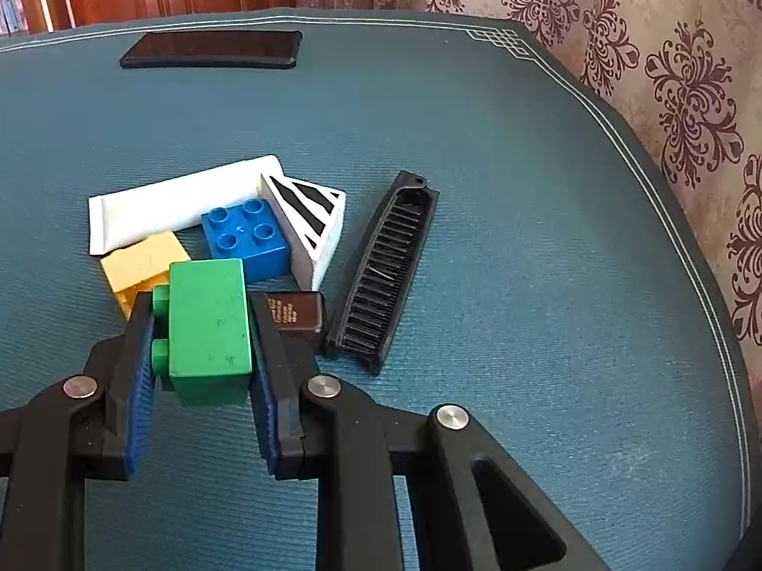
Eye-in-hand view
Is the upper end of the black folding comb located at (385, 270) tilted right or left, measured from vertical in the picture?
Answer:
Right
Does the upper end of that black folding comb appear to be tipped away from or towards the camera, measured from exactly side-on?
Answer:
Away
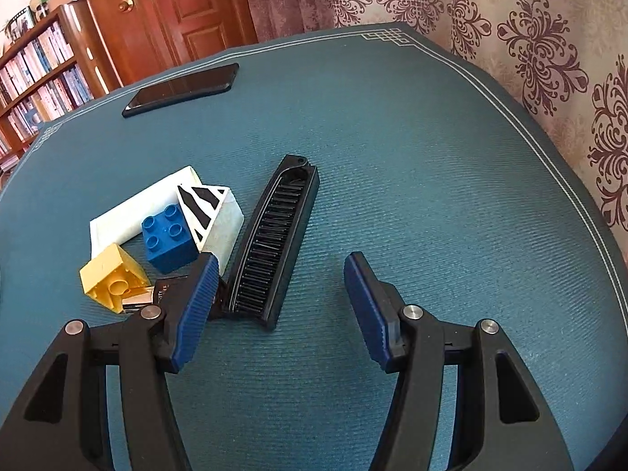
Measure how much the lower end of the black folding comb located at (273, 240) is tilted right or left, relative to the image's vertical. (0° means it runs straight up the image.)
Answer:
Left by 20 degrees
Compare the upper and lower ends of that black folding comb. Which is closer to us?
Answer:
Lower
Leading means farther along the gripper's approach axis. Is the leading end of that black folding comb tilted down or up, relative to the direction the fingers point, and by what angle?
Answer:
Up by 39 degrees
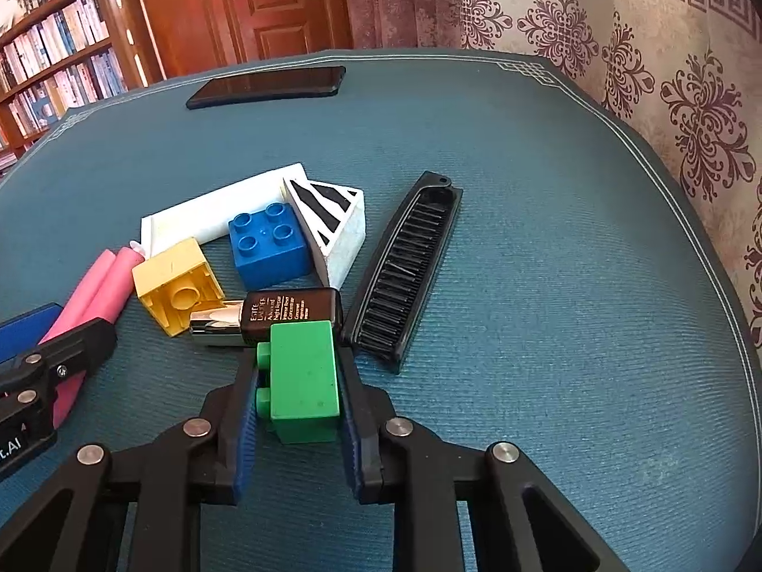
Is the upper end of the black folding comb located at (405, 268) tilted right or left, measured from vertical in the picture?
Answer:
Right
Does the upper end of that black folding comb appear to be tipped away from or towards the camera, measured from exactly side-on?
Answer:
Away
